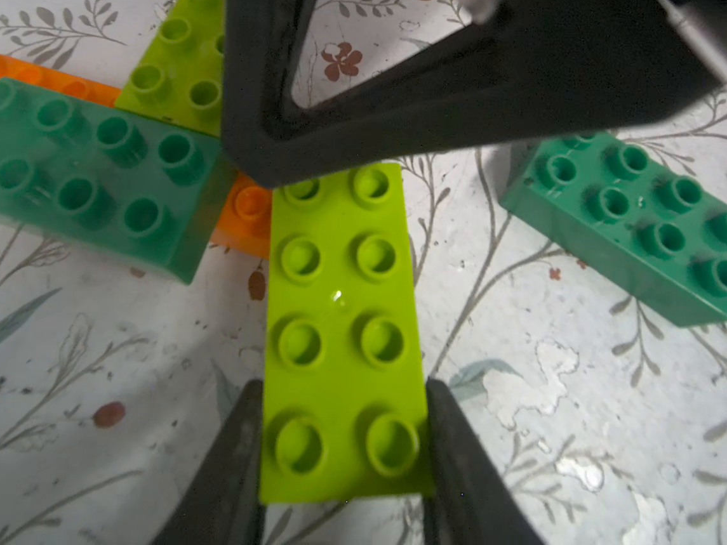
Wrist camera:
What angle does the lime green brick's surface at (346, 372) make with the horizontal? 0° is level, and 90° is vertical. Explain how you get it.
Normal (right, down, forward): x=0.03, y=-0.29, z=-0.96
Up: x=0.04, y=-0.19, z=-0.98
Result: 6°
